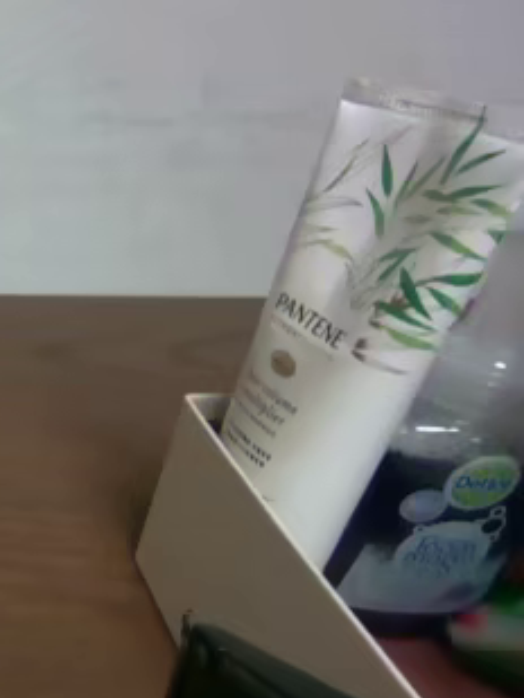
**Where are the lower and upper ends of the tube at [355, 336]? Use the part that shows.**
[262, 547] and [468, 85]

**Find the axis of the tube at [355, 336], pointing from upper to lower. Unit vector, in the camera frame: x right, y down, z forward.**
x=-0.28, y=0.91, z=0.29

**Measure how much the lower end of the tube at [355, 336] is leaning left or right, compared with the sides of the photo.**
left by 24 degrees

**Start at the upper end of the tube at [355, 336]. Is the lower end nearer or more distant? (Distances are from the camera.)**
more distant

